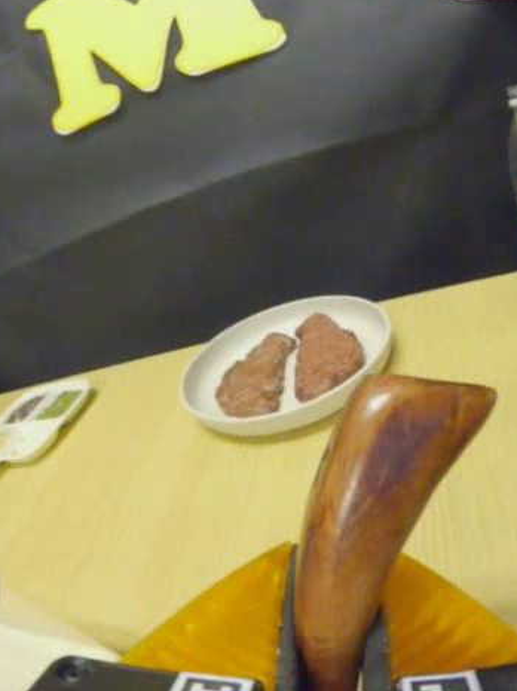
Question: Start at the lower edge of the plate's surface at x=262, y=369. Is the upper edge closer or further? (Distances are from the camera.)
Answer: further

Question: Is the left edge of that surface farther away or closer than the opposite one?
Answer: farther away

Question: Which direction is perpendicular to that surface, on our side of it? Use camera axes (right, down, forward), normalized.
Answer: [-0.39, -0.81, -0.44]

